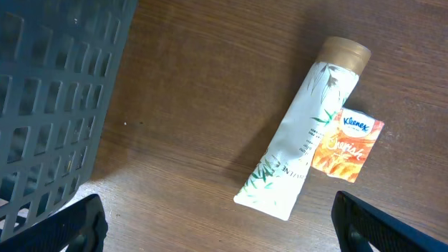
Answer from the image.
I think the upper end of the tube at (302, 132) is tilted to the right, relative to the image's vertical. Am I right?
yep
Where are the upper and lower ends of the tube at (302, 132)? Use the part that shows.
(347, 39) and (260, 218)
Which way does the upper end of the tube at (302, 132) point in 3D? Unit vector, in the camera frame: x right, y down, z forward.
[0.38, -0.91, -0.19]
